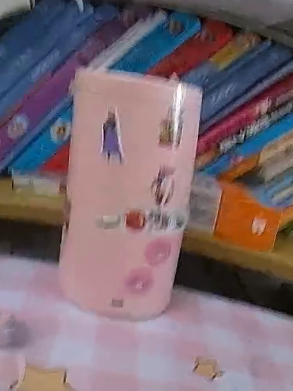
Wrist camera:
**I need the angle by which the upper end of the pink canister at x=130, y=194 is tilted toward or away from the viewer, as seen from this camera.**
toward the viewer by 15°

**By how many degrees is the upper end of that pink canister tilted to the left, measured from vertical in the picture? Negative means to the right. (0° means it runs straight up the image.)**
-7

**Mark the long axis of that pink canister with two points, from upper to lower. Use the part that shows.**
x=141, y=74 and x=112, y=315

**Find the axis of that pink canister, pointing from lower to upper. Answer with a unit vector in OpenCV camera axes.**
[0.17, -0.96, -0.24]

